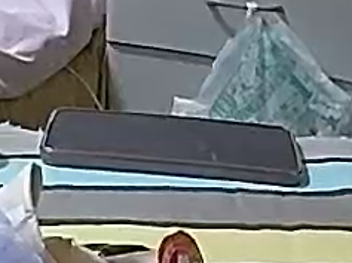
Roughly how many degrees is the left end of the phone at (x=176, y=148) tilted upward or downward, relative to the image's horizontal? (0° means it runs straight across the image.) up by 6 deg
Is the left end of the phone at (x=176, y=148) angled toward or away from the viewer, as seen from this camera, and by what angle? 0 deg
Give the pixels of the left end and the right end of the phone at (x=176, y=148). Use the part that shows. (x=42, y=137) and (x=309, y=163)
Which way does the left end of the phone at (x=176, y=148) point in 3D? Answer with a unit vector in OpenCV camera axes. [-1.00, -0.09, -0.01]
